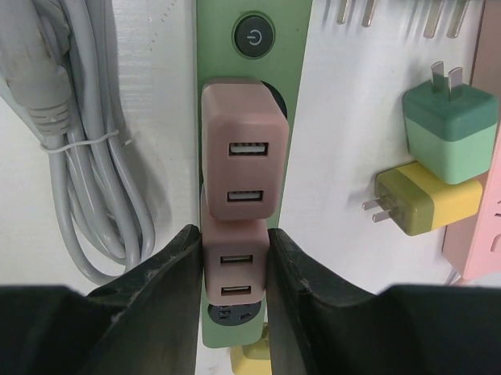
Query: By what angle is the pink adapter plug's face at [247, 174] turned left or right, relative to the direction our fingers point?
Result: 7° right
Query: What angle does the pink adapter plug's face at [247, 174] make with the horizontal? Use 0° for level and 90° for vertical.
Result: 3°
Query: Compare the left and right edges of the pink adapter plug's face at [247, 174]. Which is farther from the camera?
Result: right
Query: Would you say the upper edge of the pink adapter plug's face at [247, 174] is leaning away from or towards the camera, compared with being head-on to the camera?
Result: towards
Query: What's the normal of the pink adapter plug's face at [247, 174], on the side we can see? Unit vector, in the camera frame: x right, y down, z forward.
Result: x=0.14, y=0.53, z=-0.84
